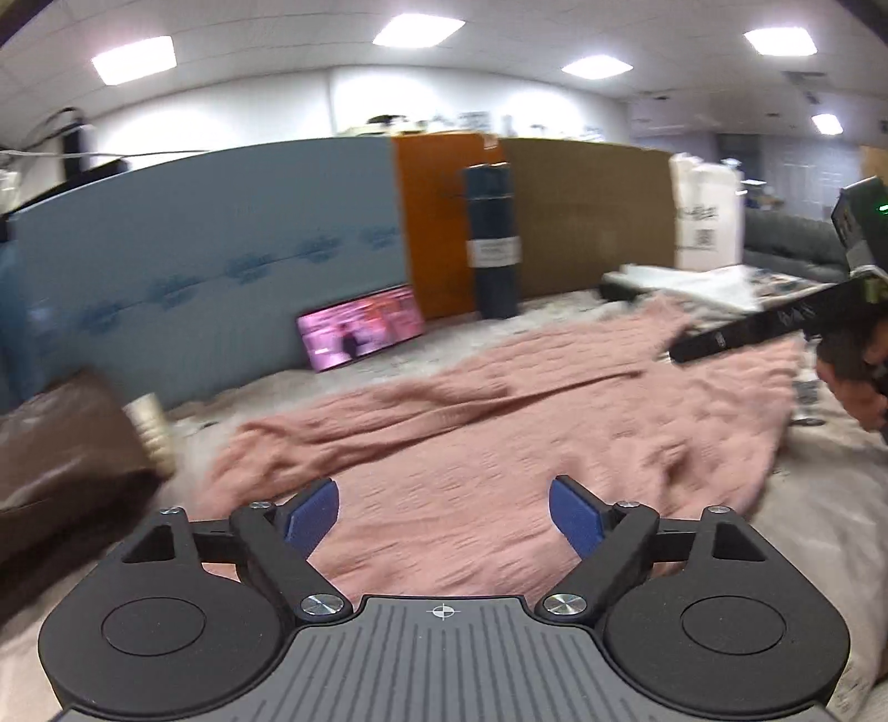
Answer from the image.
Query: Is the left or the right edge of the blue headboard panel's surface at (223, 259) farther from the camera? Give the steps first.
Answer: Normal (right, down, forward): x=0.65, y=0.17, z=-0.74
Result: Right.
